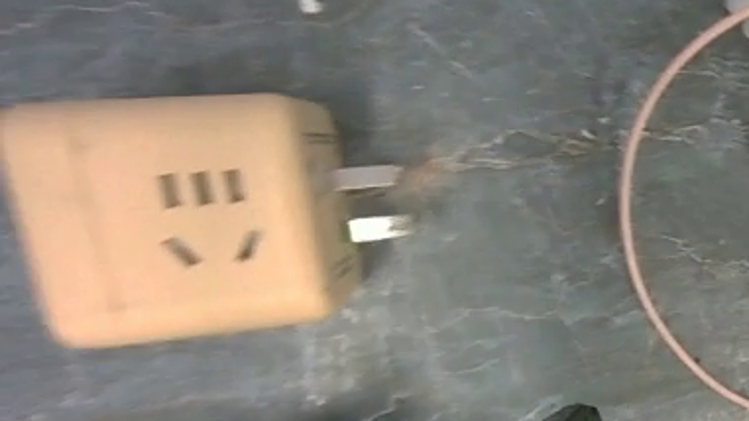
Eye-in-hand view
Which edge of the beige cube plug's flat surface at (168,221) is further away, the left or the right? Left
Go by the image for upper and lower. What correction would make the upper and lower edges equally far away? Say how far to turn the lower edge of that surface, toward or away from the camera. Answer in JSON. {"turn": "toward", "degrees": 5}
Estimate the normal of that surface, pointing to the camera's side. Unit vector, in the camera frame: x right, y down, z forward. [-0.12, 0.07, -0.99]
